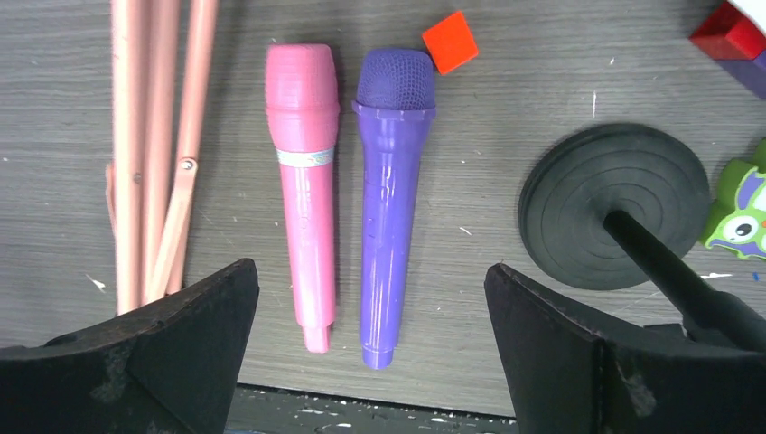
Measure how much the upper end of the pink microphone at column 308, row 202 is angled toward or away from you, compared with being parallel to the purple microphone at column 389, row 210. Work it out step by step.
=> Ends: upper column 299, row 44; lower column 317, row 352
Axis, lower to upper (right, down, forward): x=0.03, y=-0.89, z=-0.46
Other ends: upper column 399, row 49; lower column 379, row 368
Other axis, lower to upper: x=0.05, y=-0.88, z=-0.46
Result: away by 1 deg
